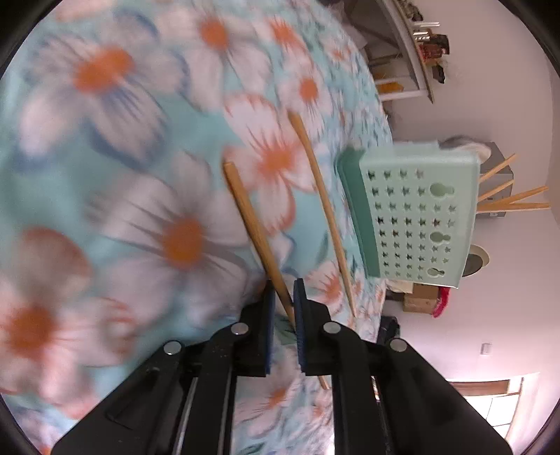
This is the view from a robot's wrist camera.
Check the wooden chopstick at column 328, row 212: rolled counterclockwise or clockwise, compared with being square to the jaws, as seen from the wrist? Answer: CCW.
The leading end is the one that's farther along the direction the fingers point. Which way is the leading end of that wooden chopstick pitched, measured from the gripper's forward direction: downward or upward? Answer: Down.
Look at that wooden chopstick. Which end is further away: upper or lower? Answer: Lower.
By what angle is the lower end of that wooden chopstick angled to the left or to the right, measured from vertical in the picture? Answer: Right by 16°.
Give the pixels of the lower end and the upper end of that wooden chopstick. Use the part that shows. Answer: column 354, row 317 and column 293, row 109
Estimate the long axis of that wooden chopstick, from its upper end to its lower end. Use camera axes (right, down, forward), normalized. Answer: [0.36, 0.73, 0.58]
